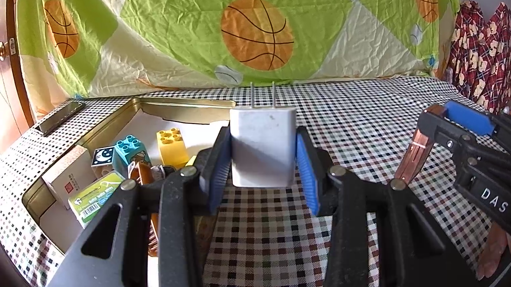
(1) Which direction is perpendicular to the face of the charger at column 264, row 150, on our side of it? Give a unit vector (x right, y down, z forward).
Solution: x=-0.07, y=0.32, z=-0.94
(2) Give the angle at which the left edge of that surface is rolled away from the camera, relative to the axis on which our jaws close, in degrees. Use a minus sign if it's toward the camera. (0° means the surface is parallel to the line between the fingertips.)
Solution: 3
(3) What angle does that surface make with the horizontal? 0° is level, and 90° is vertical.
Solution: 71°
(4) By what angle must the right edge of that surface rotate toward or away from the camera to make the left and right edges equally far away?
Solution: turn it away from the camera by 2°
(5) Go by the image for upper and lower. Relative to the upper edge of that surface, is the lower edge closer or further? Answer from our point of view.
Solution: further
